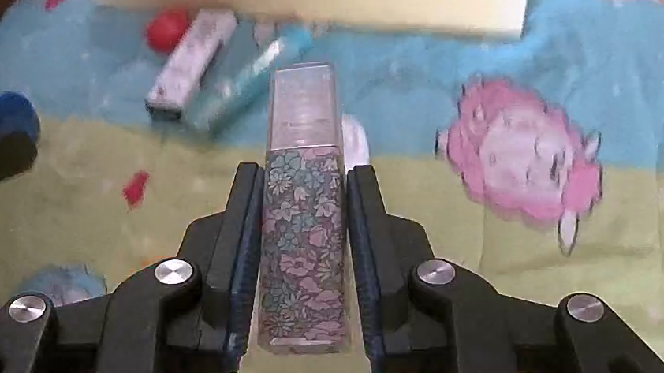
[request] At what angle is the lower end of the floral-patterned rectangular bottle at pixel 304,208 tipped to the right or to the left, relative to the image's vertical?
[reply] left by 1 degree
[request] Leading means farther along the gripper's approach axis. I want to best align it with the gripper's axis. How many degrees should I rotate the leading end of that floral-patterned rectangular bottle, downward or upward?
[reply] turn it down by 38 degrees
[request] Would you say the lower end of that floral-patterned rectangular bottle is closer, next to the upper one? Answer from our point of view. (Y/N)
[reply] Y
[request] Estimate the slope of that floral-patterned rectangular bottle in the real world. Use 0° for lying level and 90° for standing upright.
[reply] 9 degrees
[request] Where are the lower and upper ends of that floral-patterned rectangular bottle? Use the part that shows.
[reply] 301,352 and 307,63
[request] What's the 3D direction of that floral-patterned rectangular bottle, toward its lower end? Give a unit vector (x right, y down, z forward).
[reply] (0.01, 0.93, -0.37)
